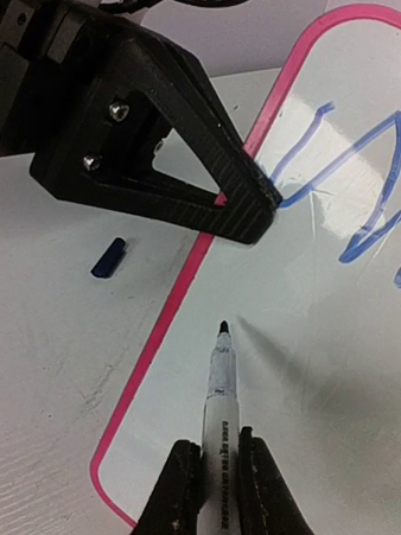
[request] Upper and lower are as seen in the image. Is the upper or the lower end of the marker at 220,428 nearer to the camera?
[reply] Lower.
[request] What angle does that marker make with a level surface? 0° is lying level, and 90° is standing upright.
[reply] 28 degrees.
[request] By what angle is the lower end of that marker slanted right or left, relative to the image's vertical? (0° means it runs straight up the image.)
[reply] Left by 1 degree.
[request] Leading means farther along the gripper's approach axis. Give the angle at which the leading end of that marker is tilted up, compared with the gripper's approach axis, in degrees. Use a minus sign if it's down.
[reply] -4
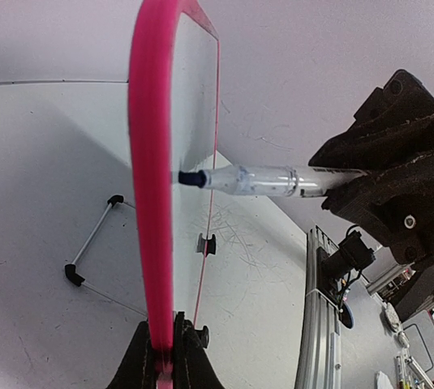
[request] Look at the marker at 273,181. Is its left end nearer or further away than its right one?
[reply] Nearer.
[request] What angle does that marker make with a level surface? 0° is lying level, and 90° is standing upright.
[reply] 24 degrees.
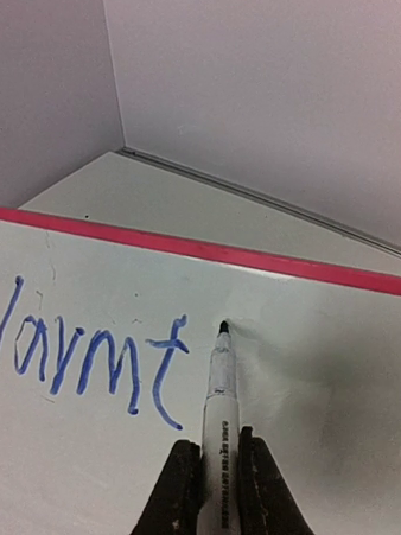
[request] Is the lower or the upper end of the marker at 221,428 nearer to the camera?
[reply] Lower.
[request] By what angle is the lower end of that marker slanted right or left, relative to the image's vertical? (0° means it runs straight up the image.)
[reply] Left by 1 degree.
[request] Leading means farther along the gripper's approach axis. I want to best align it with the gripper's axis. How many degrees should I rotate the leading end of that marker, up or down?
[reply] Turn it up by 11 degrees.
